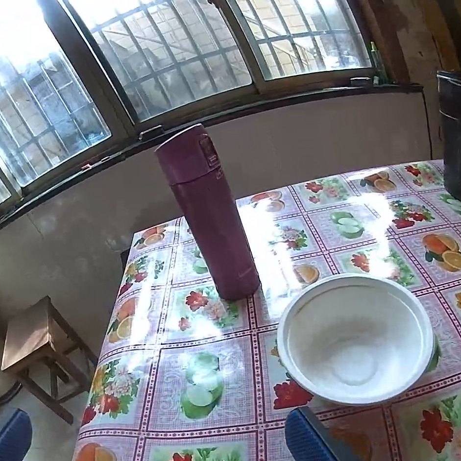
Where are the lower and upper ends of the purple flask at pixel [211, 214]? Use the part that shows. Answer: [241, 299] and [176, 131]
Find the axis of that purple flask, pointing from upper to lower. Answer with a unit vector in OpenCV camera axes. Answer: x=0.27, y=0.83, z=0.49
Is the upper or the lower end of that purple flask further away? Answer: lower
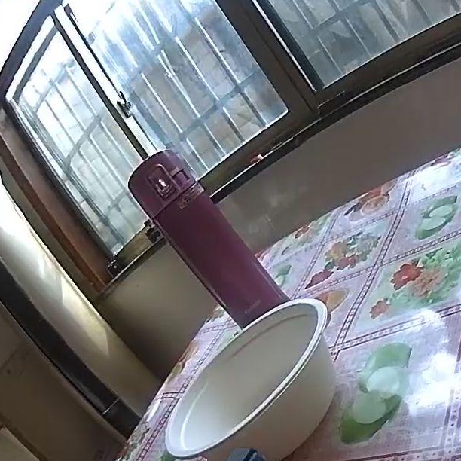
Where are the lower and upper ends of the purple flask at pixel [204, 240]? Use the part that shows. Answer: [267, 317] and [144, 160]
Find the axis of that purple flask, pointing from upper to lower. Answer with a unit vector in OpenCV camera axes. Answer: x=0.61, y=0.77, z=0.15
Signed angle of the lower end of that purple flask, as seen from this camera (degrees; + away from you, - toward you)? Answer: 8
